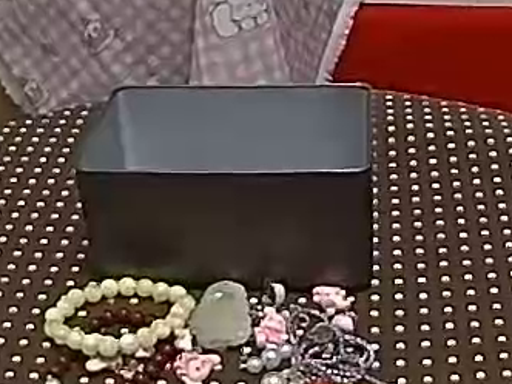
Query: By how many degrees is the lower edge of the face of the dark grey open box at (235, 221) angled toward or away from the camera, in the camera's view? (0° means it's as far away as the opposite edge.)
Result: 35° away
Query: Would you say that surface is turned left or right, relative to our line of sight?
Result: left
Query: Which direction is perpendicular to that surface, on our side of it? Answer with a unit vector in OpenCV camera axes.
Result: x=-0.11, y=0.54, z=-0.83
